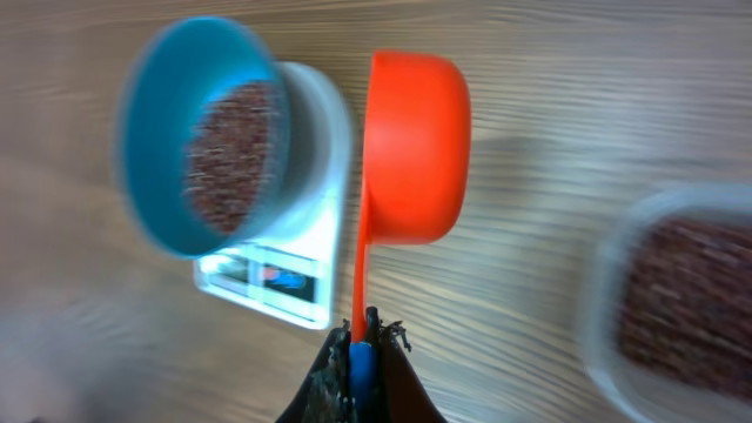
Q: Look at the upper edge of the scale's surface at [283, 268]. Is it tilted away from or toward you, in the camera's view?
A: toward
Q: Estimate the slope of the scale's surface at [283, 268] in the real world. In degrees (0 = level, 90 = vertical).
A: 6 deg
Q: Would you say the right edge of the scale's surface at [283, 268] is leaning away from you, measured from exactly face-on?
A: no
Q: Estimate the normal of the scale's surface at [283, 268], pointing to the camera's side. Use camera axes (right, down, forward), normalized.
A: [-0.45, 0.11, -0.89]
